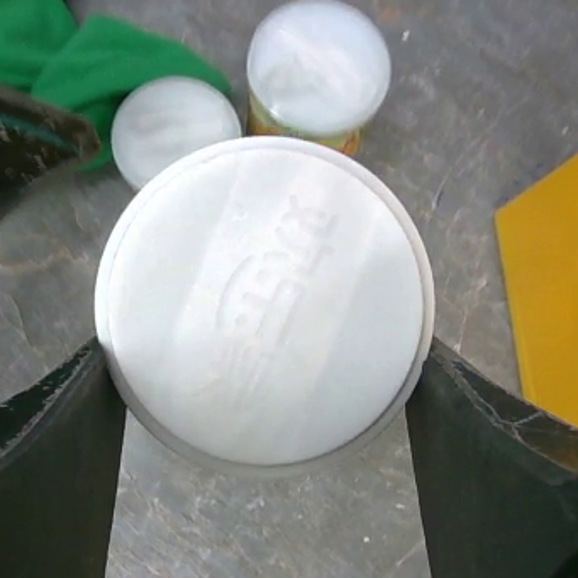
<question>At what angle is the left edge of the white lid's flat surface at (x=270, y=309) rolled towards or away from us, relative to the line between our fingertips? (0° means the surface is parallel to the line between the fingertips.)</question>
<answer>0°</answer>
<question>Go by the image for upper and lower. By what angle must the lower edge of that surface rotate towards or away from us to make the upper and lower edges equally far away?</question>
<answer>0°</answer>
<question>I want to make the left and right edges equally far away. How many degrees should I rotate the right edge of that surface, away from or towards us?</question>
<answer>0°</answer>
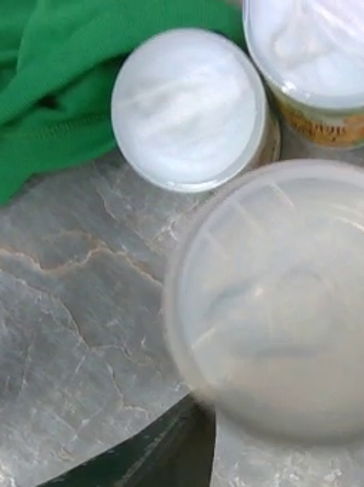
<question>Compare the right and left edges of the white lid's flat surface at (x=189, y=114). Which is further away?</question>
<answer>left</answer>
